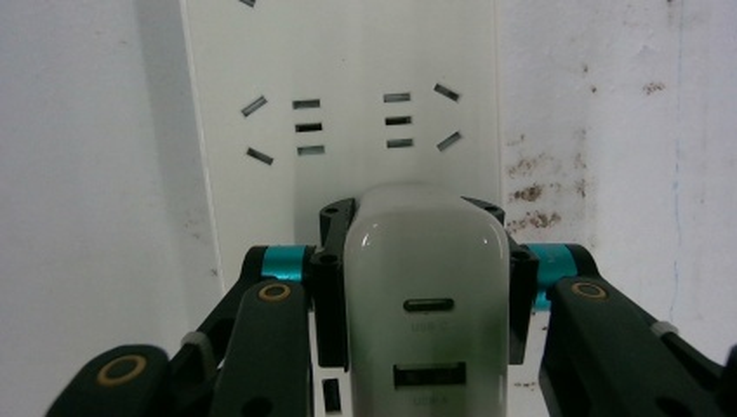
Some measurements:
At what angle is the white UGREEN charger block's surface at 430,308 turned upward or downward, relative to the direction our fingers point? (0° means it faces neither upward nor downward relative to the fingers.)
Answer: upward by 10 degrees
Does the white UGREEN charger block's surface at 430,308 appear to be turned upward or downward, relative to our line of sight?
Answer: downward
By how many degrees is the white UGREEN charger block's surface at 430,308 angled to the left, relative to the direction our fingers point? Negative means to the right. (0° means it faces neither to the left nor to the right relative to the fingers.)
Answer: 0
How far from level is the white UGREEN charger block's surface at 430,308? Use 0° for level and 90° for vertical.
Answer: 4 degrees
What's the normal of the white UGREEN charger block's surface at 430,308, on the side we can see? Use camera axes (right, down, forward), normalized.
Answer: x=0.00, y=0.13, z=-0.99
